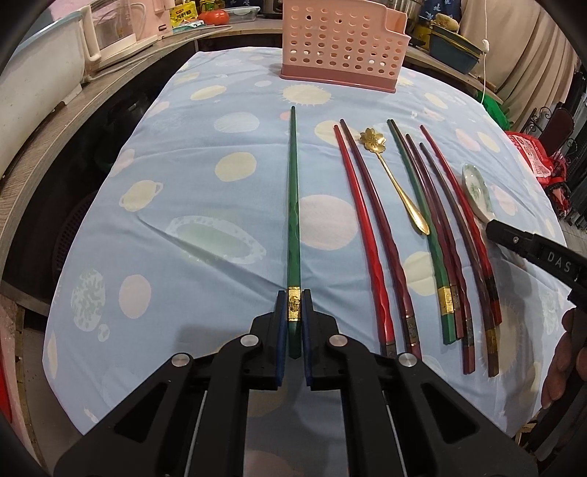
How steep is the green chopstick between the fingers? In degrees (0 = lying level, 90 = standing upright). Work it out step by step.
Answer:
Ends: lower (294, 358); upper (292, 106)
Axis, upper to lower (right, down, forward): (0.01, 0.86, -0.50)
Up: (0.04, -0.48, -0.88)
Result: 2°
